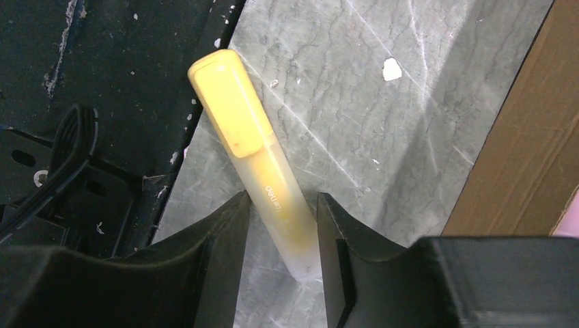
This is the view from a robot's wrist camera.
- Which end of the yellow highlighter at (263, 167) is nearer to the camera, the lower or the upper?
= The upper end
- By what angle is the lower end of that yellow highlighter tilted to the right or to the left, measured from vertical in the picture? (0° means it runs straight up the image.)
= 24 deg to the right
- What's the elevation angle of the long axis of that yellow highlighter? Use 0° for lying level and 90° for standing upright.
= 0 deg
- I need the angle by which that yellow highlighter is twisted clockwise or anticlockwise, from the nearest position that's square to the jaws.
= 26 deg anticlockwise
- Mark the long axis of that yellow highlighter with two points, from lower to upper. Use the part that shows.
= (314, 279) and (211, 53)
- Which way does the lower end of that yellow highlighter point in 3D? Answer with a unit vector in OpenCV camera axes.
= [0.38, 0.89, 0.26]
